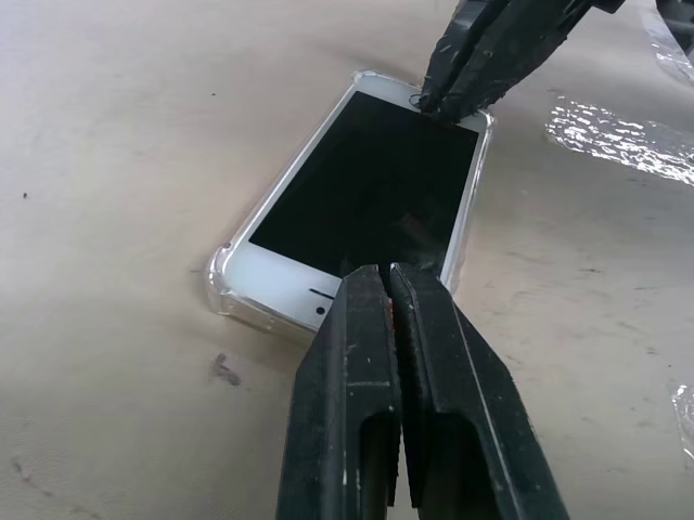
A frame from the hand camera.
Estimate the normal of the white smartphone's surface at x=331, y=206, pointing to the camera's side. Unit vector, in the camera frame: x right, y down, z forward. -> [0.17, -0.58, -0.80]
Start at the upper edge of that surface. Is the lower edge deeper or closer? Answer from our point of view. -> closer
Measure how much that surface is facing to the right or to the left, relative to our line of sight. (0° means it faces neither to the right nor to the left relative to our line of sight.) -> to the right by 11 deg
